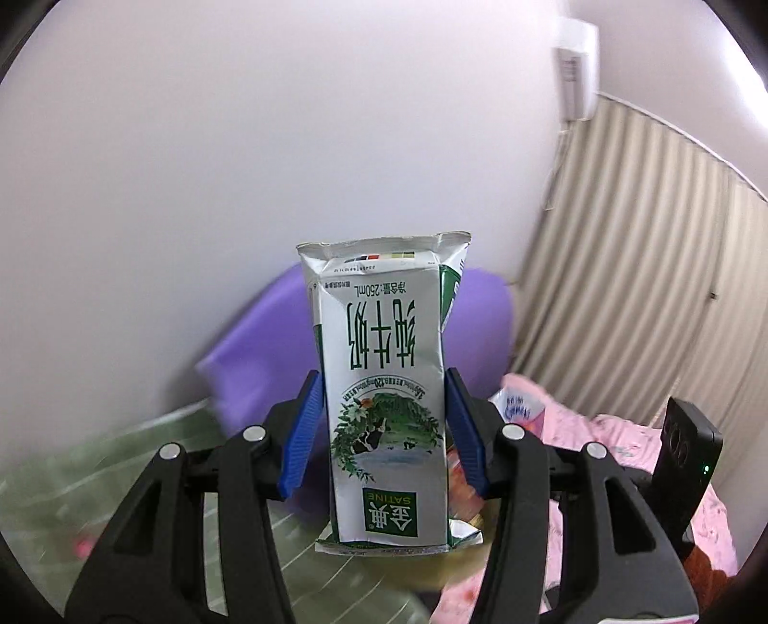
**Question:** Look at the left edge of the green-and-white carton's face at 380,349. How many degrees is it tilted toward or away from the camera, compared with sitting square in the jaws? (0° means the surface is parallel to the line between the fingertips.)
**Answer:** Away from the camera by 7 degrees

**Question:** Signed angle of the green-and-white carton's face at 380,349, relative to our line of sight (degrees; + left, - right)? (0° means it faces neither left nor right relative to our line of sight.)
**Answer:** 6

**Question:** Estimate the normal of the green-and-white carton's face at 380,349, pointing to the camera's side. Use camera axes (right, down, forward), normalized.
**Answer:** x=-0.10, y=-0.15, z=-0.98

